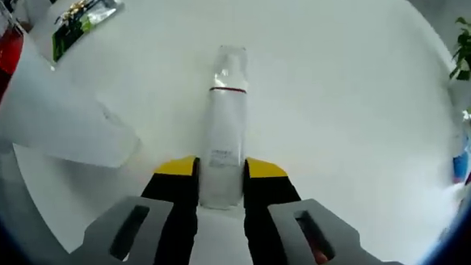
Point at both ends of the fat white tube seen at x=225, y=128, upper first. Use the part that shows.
x=232, y=46 and x=218, y=208
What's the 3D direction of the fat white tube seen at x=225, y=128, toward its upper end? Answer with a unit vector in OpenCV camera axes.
x=0.06, y=-0.98, z=0.21
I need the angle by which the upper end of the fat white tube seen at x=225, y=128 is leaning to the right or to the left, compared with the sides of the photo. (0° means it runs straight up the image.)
5 degrees right
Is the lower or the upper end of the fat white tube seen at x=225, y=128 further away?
Upper
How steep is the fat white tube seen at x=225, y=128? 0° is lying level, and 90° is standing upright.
0 degrees
